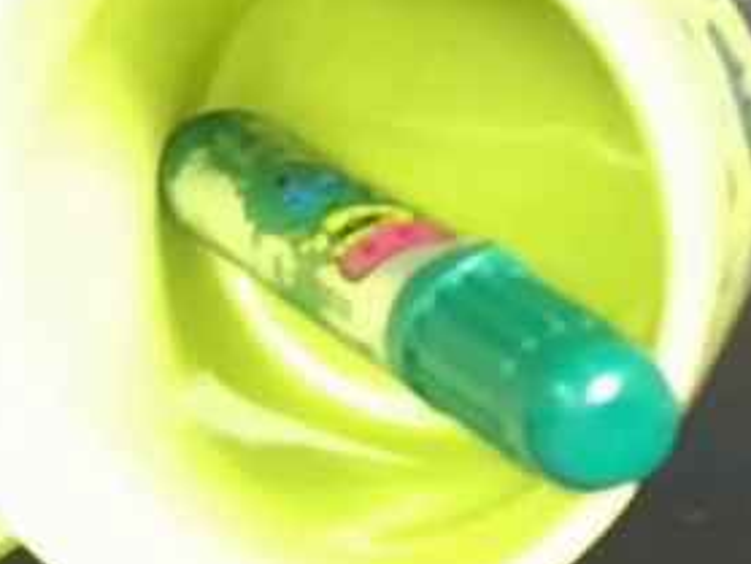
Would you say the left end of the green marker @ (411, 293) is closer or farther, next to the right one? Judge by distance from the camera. farther
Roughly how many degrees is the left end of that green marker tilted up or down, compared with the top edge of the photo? up by 34 deg
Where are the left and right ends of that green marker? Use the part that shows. (175, 133) and (661, 462)
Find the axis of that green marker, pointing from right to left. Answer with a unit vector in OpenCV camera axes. (-0.40, -0.29, 0.87)
